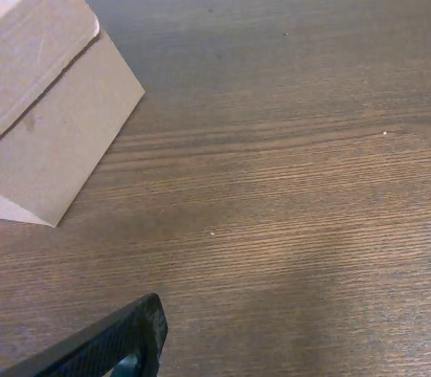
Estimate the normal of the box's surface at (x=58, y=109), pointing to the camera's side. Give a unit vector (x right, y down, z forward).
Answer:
(0.90, 0.13, -0.42)
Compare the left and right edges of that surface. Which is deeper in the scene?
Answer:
The right edge
